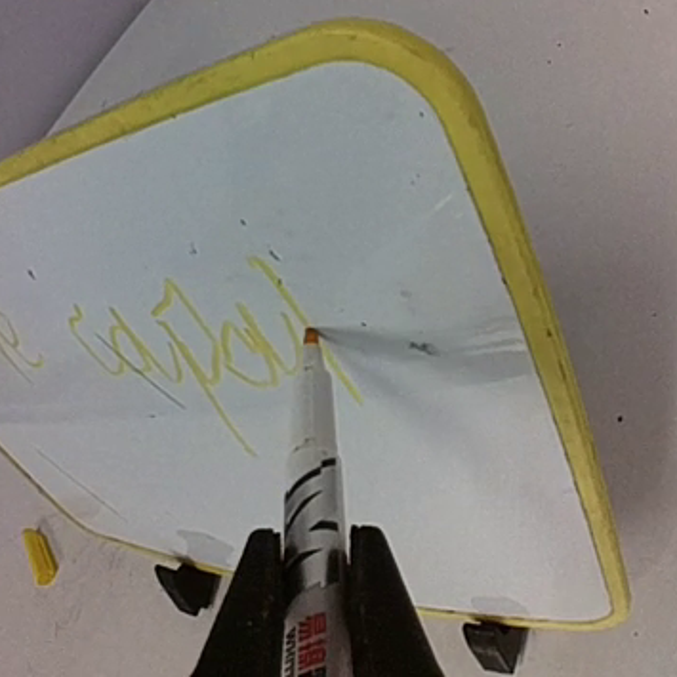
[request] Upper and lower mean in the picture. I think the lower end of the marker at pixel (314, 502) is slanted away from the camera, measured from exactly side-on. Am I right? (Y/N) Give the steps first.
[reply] Ends: lower (317, 676); upper (311, 328)
Axis, upper to lower (right, down, forward): x=0.04, y=0.53, z=-0.85
Result: N
